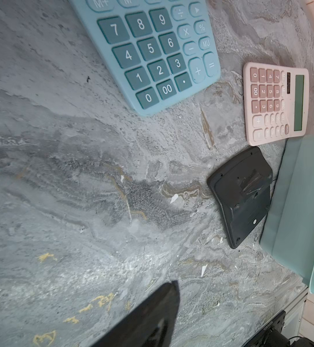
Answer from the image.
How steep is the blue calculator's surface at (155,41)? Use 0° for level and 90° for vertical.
8 degrees
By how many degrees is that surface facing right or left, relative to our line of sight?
29 degrees right
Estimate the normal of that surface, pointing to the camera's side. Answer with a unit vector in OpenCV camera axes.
x=0.47, y=0.30, z=-0.83
